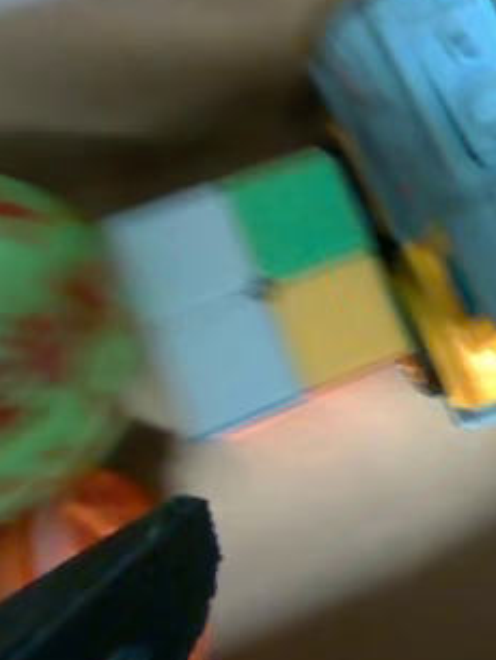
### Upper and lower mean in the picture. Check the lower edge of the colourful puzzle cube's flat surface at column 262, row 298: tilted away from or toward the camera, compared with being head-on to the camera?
Toward the camera.

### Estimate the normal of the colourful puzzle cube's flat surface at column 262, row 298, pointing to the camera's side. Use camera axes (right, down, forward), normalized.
x=-0.12, y=-0.10, z=-0.99

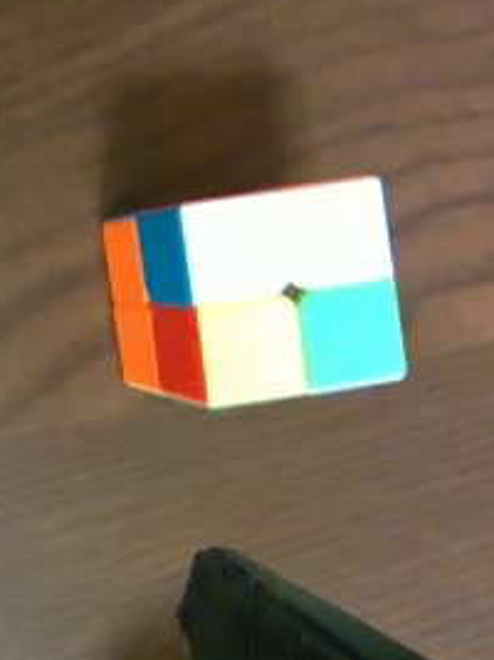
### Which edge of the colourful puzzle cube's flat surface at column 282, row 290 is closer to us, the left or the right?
The left edge.

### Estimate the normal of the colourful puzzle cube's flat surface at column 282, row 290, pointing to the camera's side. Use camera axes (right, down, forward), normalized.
x=0.49, y=0.05, z=-0.87

